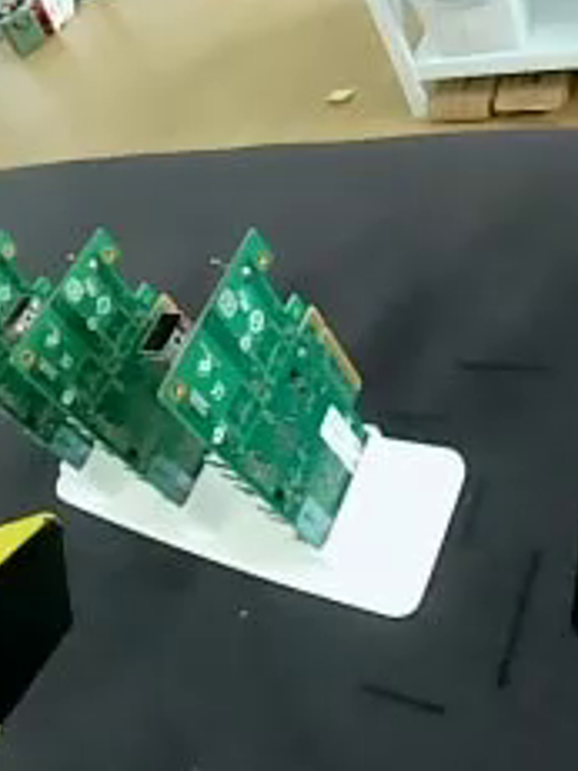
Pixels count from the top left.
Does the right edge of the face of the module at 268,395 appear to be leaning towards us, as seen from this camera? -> no
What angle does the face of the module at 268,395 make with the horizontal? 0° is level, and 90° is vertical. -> 89°
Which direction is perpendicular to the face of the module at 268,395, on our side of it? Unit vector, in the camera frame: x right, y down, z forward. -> x=0.82, y=0.13, z=-0.55
